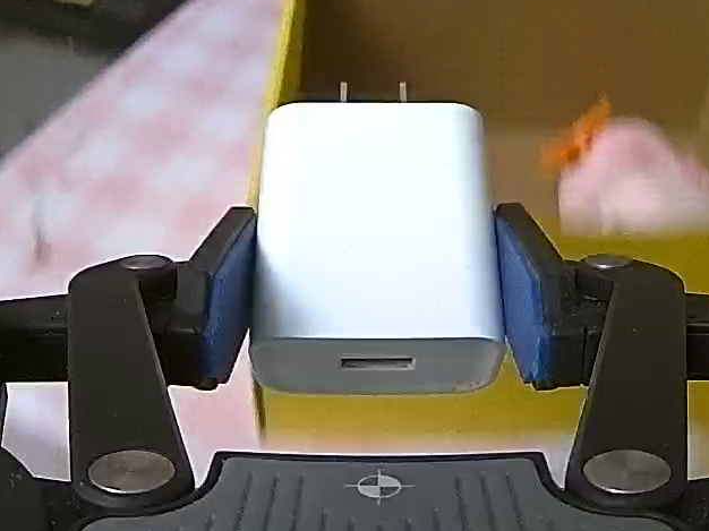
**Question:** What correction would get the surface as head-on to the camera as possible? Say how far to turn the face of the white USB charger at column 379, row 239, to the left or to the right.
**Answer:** 0°

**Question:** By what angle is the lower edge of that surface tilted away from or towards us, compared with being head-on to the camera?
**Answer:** towards by 30°

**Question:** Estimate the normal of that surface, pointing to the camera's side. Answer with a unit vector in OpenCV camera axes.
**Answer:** (-0.02, -0.48, -0.88)

